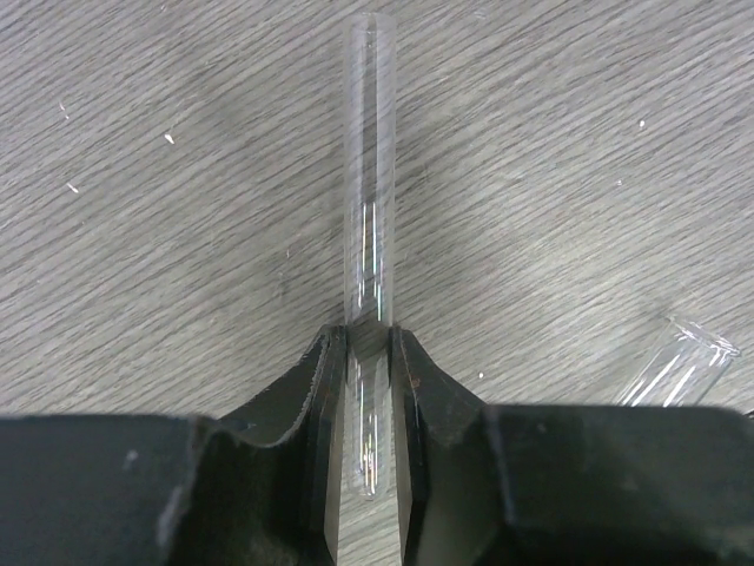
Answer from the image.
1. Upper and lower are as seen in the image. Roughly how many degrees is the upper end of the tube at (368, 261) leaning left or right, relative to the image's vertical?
0°
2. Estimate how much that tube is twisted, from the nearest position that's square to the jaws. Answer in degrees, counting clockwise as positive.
0
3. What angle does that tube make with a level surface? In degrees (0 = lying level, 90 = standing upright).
0°
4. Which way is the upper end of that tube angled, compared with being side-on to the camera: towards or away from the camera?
towards the camera
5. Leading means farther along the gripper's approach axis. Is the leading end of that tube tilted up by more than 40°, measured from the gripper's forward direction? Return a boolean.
true
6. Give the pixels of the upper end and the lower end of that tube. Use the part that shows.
(369, 13) and (368, 498)
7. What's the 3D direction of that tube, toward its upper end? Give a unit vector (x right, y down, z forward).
(0.01, -0.98, -0.18)
